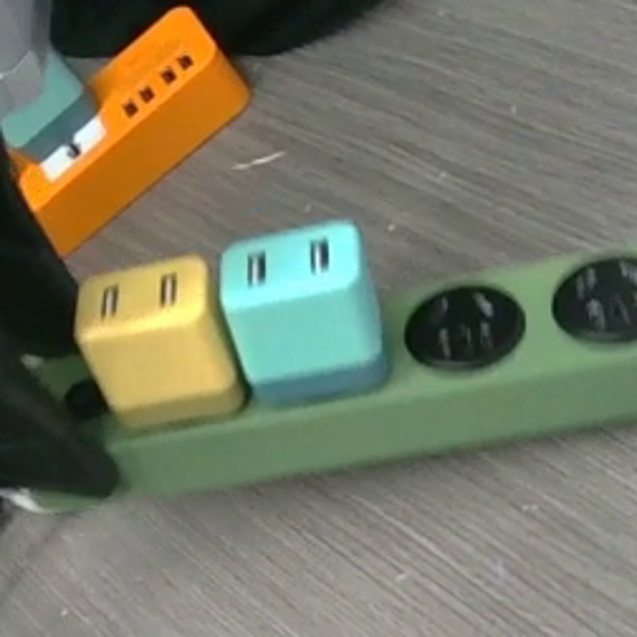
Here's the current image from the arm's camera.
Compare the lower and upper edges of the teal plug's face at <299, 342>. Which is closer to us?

upper

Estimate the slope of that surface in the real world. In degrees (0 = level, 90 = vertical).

79°

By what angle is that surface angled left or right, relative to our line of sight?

3° left

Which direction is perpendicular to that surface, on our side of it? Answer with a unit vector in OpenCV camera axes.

(-0.03, 0.69, -0.72)

